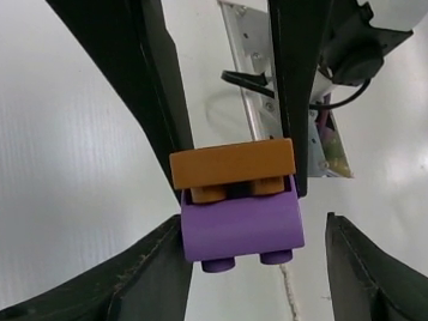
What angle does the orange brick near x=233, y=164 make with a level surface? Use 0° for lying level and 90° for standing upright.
39 degrees
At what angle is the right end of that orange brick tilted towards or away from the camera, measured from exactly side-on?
3 degrees towards
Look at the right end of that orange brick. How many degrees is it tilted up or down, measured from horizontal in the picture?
8 degrees up
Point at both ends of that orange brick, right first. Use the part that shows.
x=293, y=156 and x=171, y=172
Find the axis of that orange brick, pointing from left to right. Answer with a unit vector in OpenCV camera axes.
x=0.99, y=-0.14, z=-0.09
